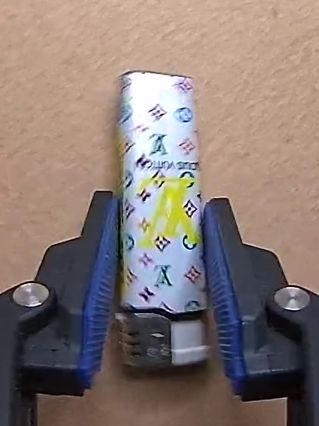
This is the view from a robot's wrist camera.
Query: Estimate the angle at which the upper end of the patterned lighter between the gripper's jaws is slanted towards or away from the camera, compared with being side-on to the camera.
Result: away from the camera by 8°
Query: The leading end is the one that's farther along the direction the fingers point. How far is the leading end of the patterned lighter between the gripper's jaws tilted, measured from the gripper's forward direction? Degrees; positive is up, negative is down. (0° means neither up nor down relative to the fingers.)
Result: 51
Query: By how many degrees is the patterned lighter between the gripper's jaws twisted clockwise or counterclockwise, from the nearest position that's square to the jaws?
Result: counterclockwise by 2°
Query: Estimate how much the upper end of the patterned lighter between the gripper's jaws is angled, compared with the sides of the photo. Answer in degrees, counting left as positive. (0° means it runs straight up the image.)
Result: 1
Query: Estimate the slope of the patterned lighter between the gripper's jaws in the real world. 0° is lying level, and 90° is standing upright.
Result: 2°
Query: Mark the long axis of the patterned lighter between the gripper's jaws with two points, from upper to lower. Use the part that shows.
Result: (157, 71) and (164, 367)
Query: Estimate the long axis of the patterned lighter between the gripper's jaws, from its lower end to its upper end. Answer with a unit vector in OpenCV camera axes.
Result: [-0.02, -0.99, 0.14]
